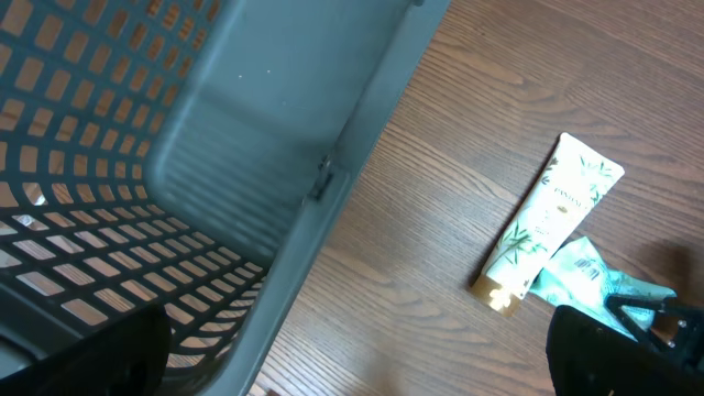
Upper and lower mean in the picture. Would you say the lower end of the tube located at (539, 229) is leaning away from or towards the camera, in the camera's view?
towards the camera
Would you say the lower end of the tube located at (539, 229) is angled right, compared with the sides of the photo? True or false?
false
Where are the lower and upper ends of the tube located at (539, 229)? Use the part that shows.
(487, 304) and (596, 146)
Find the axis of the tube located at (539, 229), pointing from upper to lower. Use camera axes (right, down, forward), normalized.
(-0.61, 0.79, -0.10)
